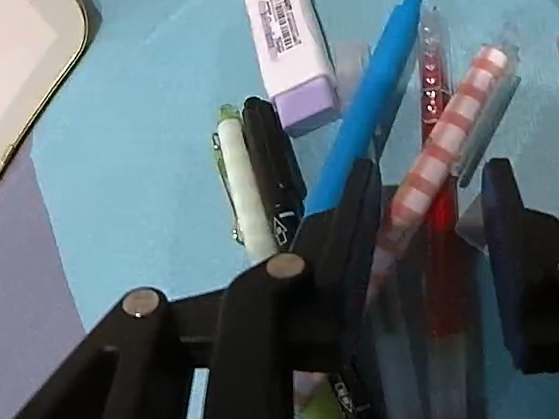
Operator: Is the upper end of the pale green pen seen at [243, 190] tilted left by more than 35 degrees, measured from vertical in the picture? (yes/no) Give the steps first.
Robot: Ends: upper [224, 117]; lower [265, 261]
Result: no
